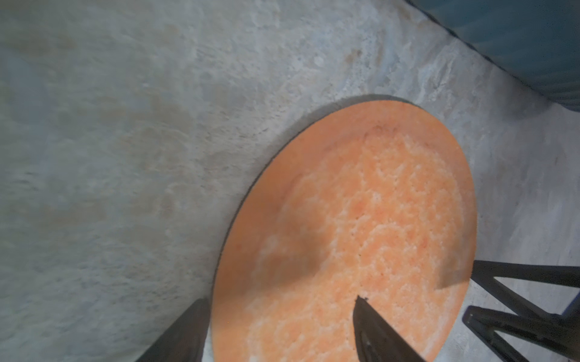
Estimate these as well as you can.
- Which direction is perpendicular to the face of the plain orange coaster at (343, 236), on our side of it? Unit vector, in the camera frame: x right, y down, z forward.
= [0.41, 0.13, -0.90]
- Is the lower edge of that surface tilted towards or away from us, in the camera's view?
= away
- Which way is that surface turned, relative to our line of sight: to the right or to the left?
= right
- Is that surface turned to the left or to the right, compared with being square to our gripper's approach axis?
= right
